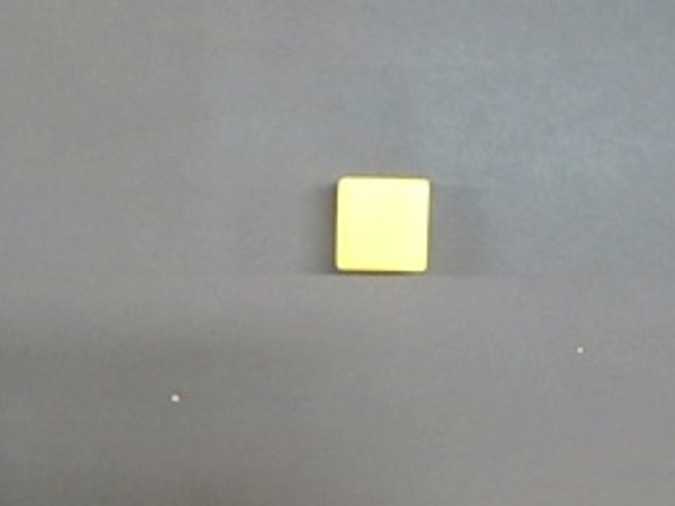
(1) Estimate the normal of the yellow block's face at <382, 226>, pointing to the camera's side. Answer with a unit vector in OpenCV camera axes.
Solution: [-0.09, 0.04, -0.99]
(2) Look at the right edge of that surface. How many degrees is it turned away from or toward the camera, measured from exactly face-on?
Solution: 3° toward the camera
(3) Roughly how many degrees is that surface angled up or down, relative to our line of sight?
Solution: 1° down
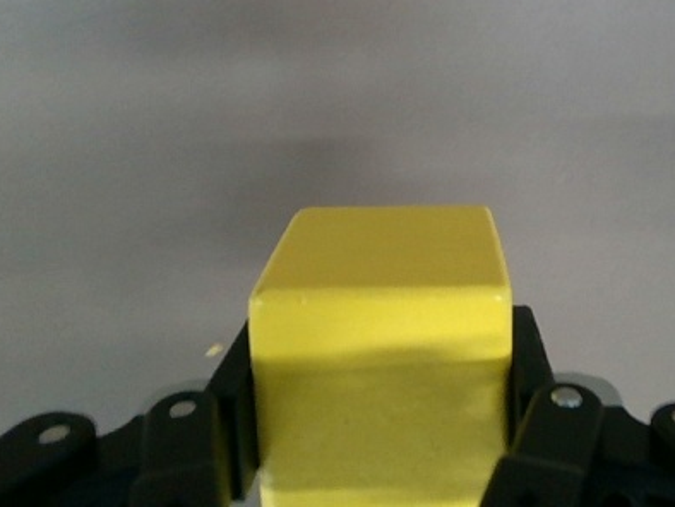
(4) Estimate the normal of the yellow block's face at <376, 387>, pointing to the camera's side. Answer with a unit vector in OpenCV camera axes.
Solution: [-0.13, 0.35, -0.93]
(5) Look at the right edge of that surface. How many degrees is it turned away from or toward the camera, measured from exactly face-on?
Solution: 5° toward the camera
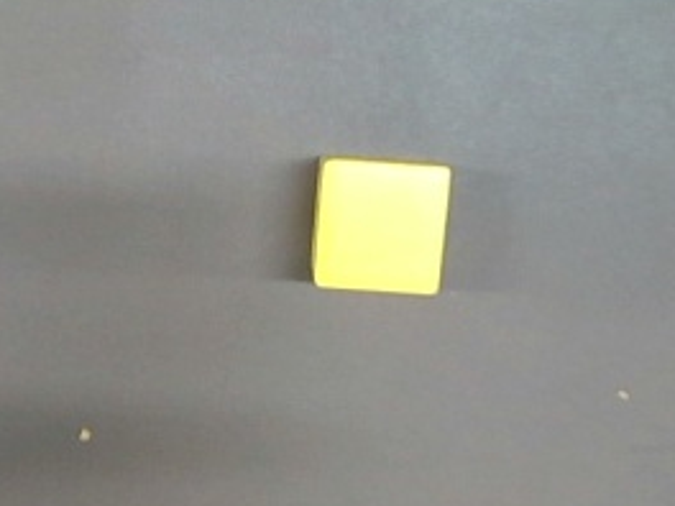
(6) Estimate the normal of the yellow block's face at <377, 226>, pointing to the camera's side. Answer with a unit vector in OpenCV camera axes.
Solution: [-0.01, 0.16, -0.99]
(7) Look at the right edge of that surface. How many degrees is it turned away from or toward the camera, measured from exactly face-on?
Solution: 2° away from the camera
